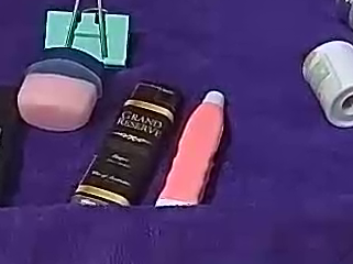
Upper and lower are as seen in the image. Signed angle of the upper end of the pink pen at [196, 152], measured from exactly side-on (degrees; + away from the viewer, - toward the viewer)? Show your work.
Ends: upper [218, 91]; lower [174, 213]
Axis, lower to upper (right, down, forward): [0.26, -0.64, 0.72]
Result: 45
